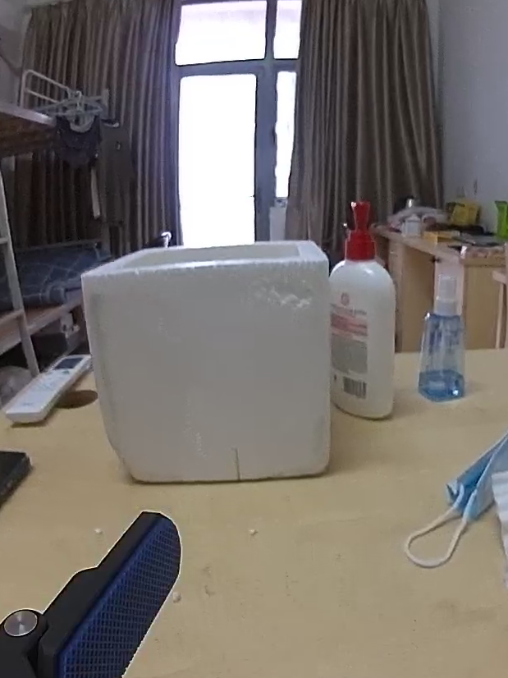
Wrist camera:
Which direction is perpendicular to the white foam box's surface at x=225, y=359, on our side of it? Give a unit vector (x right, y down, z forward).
(-0.03, 0.27, -0.96)
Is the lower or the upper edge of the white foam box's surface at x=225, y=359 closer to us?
upper
